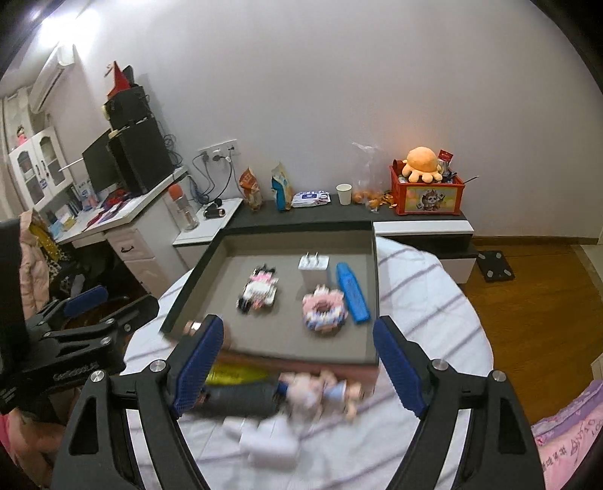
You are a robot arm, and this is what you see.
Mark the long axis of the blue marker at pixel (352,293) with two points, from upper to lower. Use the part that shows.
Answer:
(340,262) and (364,323)
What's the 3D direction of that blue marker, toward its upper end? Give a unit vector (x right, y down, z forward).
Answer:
(-0.18, -0.65, 0.74)
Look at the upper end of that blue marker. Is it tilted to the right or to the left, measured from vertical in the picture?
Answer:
To the left
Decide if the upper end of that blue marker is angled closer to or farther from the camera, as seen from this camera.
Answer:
Farther from the camera
